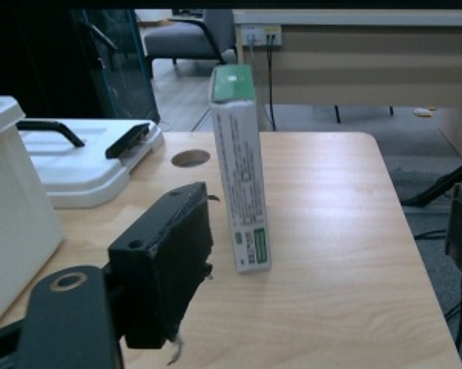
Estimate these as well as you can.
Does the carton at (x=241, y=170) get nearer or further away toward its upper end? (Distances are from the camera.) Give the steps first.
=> Ends: upper (x=227, y=64); lower (x=254, y=271)
Axis, lower to upper (right, down, forward): [-0.13, -0.85, -0.51]
Result: nearer
